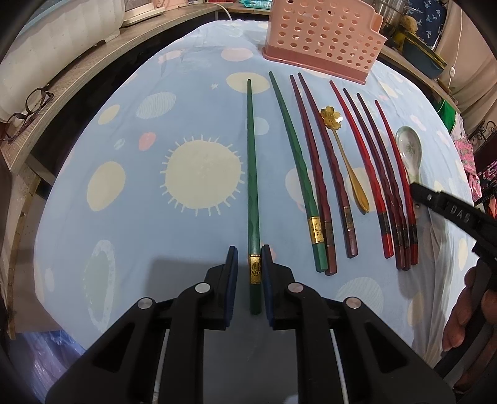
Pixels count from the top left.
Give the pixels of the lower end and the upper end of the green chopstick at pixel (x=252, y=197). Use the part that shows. (x=255, y=315) and (x=248, y=79)
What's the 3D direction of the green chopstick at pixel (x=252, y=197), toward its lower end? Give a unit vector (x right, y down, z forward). [0.02, 0.92, -0.38]
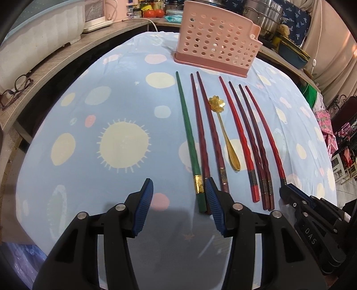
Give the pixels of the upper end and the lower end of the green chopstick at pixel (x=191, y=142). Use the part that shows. (x=176, y=71) and (x=203, y=213)
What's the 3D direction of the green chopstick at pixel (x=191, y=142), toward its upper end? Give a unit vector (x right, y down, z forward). [-0.12, -0.87, 0.49]
